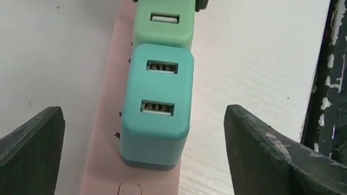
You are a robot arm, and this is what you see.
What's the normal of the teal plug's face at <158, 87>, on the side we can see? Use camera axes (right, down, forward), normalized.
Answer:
(0.10, -0.42, -0.90)
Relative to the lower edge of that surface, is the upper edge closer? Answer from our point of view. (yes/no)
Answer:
No
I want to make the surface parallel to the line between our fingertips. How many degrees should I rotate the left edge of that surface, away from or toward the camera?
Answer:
Turn it 2° away from the camera
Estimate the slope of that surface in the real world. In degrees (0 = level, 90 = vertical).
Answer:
4°
